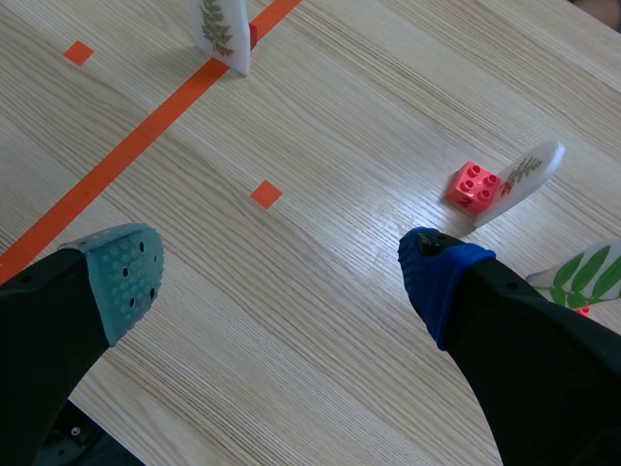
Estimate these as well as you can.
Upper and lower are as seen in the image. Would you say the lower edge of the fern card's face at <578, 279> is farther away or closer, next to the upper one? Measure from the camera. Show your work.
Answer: Normal (right, down, forward): x=-0.88, y=-0.48, z=-0.02
Result: closer
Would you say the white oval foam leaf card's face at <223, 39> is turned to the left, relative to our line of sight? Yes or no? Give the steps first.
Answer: Normal (right, down, forward): x=-0.48, y=0.82, z=-0.31
Result: yes
